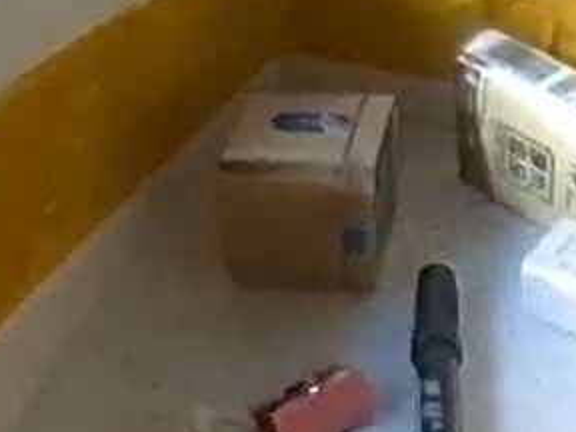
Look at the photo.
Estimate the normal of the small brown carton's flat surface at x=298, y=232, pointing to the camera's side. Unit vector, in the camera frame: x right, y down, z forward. [-0.22, 0.62, -0.75]
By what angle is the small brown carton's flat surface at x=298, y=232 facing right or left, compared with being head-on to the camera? 16 deg left
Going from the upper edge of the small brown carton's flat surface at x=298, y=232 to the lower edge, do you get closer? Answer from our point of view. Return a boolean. False
